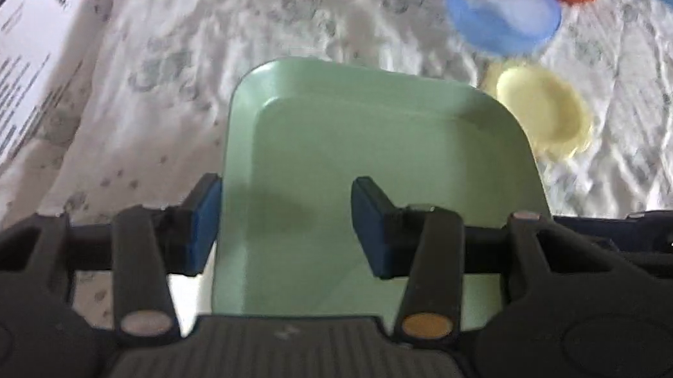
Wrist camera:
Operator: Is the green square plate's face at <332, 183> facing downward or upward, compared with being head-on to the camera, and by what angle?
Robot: 25° up
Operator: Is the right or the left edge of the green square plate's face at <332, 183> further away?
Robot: right
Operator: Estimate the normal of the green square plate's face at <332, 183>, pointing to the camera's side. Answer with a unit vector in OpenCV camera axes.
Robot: x=0.24, y=-0.40, z=-0.88
